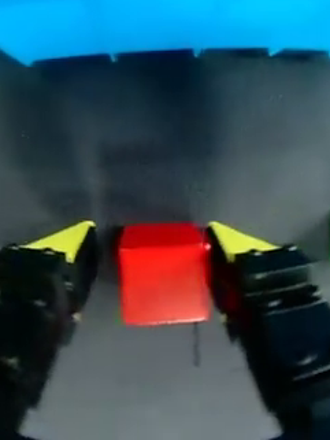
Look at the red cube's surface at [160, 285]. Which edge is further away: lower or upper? Lower
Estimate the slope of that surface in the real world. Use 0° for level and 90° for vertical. 2 degrees
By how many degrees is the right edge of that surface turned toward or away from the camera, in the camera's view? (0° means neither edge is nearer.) Away by 6 degrees
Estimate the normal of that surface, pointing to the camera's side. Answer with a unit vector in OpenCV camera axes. [0.10, 0.23, -0.97]
